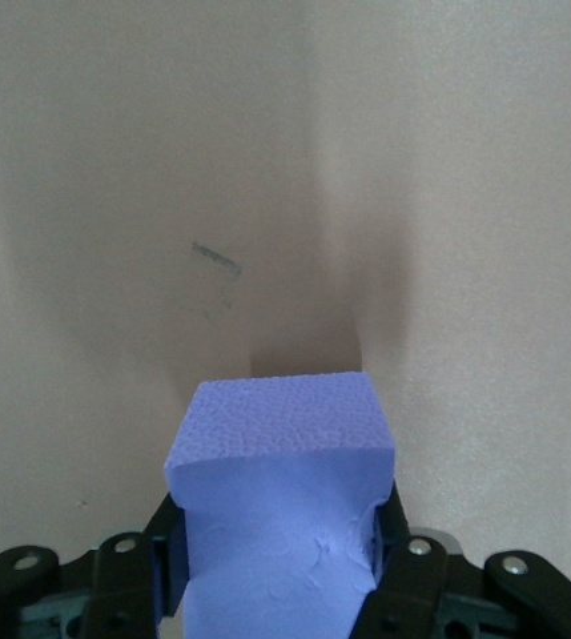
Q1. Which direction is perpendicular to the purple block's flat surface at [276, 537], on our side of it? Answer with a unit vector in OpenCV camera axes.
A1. x=-0.04, y=0.21, z=-0.98

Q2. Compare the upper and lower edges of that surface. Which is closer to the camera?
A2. upper

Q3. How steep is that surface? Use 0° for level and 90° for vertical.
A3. 5 degrees

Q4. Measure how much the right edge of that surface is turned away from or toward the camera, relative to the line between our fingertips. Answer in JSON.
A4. {"direction": "away", "degrees": 1}

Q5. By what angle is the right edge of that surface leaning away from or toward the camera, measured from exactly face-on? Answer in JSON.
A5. {"direction": "toward", "degrees": 3}

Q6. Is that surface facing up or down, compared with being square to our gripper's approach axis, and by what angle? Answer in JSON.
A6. {"direction": "down", "degrees": 8}

